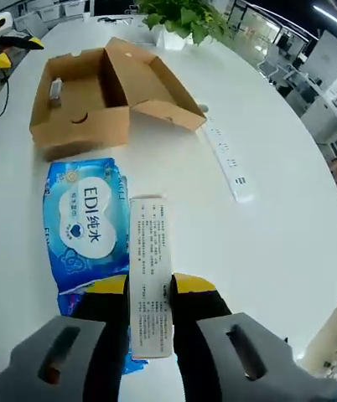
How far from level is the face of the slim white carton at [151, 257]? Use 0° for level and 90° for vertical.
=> 7 deg.
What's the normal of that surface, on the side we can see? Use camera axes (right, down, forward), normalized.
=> (0.12, -0.42, -0.90)
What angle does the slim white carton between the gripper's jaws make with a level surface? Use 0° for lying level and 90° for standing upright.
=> 5 deg.
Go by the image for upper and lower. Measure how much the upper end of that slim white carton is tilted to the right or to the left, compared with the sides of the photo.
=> 1 deg left.
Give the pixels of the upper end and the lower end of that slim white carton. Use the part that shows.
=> [148, 195] and [151, 358]
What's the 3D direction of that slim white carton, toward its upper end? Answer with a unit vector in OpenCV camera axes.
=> (-0.07, -0.90, 0.44)
